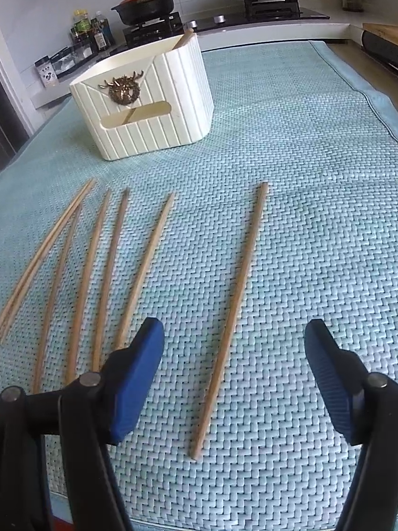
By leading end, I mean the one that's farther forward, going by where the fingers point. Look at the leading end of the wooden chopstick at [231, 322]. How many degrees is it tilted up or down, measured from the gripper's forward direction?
37° up

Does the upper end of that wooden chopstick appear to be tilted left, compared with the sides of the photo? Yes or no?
No

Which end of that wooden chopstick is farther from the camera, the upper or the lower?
Upper

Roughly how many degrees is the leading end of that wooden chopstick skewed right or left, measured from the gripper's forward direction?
16° right

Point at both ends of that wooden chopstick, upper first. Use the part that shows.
[265, 181] and [194, 459]

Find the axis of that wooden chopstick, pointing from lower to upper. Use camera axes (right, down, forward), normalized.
[0.29, -0.81, 0.52]

